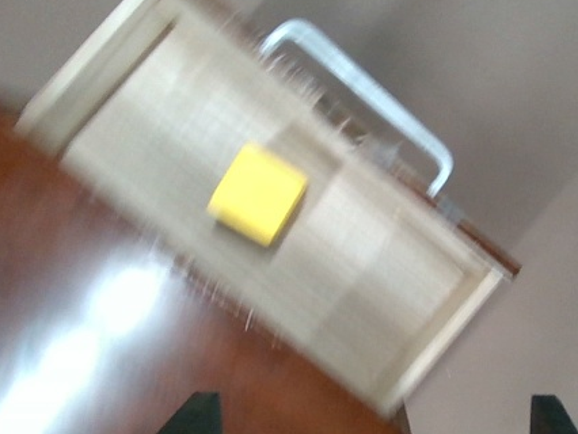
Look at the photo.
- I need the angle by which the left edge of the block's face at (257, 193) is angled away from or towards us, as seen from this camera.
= away from us by 7°
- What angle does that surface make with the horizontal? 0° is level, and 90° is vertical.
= 5°
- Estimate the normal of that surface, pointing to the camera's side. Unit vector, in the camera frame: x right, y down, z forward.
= x=-0.06, y=0.00, z=-1.00
